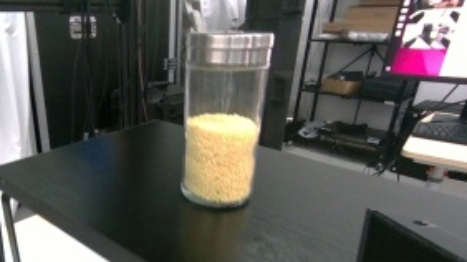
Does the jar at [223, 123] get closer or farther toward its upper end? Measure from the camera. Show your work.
Ends: upper [230, 32]; lower [217, 207]
Axis, lower to upper (right, down, forward): [0.07, -0.96, -0.29]
Result: closer

